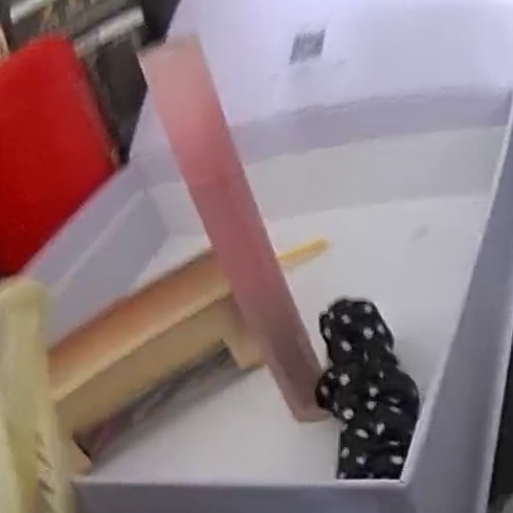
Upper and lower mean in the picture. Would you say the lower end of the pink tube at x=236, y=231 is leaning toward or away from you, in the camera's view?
away from me
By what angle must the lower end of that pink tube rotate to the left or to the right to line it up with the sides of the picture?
turn it 22° to the left
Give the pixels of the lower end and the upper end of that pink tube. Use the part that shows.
x=319, y=420 and x=166, y=40
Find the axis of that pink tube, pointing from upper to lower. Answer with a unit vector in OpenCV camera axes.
(0.35, 0.82, 0.45)
